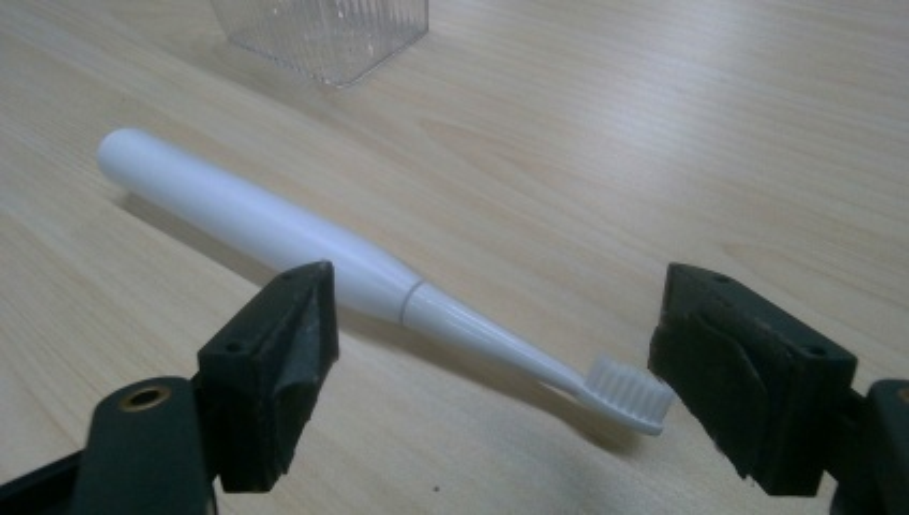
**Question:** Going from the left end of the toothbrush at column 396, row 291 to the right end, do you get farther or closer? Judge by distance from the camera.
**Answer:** closer

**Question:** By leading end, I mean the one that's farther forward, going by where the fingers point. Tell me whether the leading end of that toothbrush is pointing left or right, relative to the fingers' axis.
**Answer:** left

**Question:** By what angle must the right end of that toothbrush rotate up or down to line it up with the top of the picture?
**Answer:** turn it up by 27 degrees

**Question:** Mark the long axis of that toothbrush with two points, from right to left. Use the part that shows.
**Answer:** column 663, row 424 and column 101, row 143

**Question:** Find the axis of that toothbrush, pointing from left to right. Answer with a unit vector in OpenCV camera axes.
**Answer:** x=0.88, y=0.41, z=-0.24

